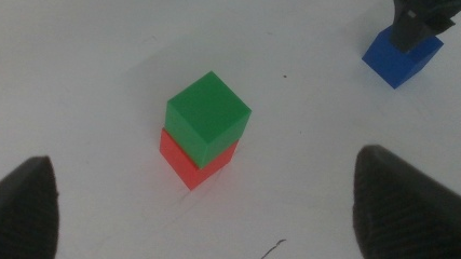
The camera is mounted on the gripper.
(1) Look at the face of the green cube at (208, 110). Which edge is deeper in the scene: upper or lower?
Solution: the upper edge
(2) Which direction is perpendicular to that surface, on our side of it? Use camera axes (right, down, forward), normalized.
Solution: (0.14, -0.43, -0.89)
